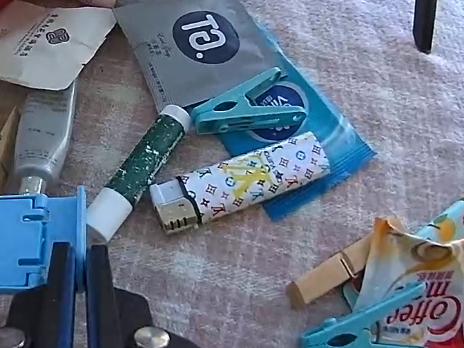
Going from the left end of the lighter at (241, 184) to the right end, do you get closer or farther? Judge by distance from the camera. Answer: Farther
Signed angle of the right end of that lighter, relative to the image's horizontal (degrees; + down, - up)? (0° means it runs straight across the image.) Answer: -21
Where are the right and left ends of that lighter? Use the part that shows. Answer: (325, 151) and (156, 214)
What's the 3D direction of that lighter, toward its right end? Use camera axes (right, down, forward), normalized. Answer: (0.91, -0.32, 0.26)
